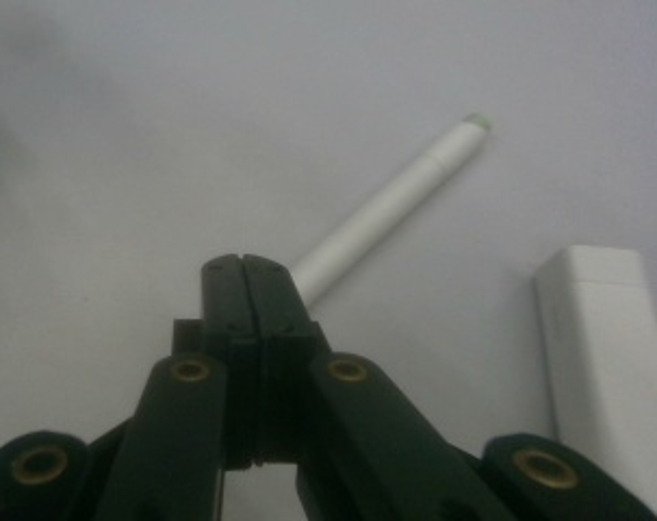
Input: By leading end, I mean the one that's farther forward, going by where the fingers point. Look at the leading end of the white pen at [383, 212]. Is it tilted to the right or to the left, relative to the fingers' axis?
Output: right
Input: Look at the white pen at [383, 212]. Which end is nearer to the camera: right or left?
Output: left
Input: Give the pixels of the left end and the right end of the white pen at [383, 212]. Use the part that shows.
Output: [295, 292] and [488, 119]
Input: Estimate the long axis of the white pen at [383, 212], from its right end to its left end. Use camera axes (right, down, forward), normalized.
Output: [-0.68, 0.63, -0.37]
